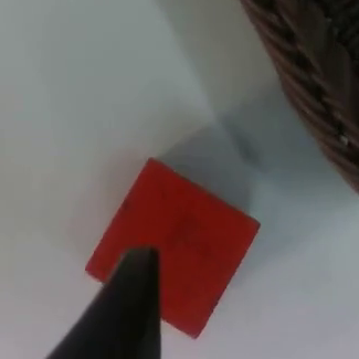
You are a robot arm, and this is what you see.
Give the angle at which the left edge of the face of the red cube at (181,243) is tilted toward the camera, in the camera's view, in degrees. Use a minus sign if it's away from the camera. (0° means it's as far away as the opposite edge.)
0
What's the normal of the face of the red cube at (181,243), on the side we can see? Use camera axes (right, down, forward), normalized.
x=-0.01, y=0.01, z=-1.00
